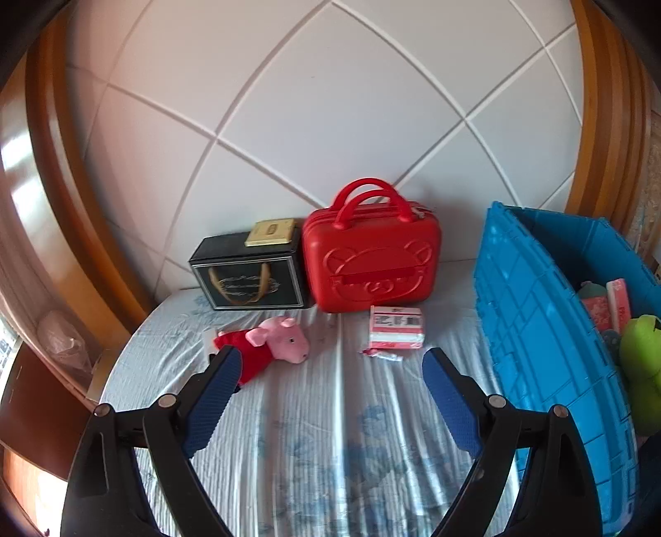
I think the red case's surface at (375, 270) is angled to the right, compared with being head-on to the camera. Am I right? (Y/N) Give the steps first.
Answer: Normal (right, down, forward): x=0.07, y=0.58, z=-0.81
Result: Y
